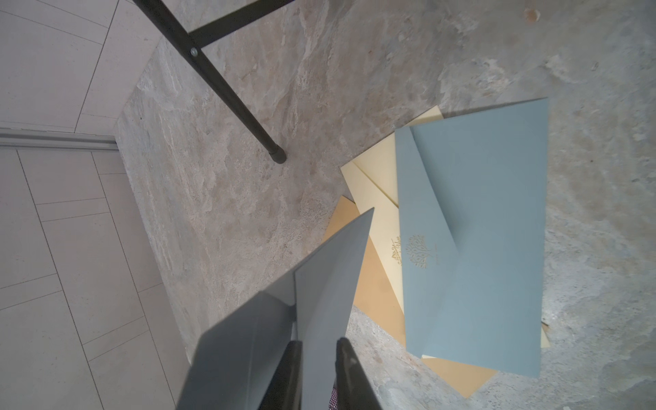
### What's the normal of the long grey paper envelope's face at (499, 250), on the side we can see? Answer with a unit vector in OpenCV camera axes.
(-0.48, 0.16, -0.86)

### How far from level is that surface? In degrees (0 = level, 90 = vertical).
1°.

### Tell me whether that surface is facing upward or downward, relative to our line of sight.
Downward.

